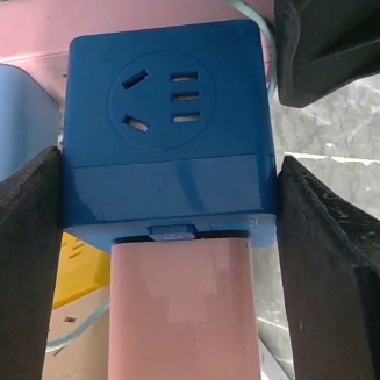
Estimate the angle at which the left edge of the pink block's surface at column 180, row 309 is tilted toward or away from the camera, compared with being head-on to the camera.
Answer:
Away by 5°
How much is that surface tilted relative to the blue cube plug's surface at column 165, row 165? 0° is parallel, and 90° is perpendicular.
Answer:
15°
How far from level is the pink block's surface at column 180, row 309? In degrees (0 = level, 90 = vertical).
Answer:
32°
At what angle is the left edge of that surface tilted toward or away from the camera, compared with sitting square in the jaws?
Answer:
Away by 3°
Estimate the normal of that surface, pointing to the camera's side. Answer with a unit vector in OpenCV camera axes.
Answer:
[-0.06, 0.05, -1.00]
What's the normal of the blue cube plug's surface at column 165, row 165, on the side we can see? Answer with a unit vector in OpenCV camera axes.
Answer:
[-0.13, -0.19, -0.97]
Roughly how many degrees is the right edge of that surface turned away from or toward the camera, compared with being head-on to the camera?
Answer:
Toward by 11°
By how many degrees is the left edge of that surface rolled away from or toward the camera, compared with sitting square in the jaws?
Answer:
Away by 7°
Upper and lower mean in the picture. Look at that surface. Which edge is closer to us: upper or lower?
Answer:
Lower
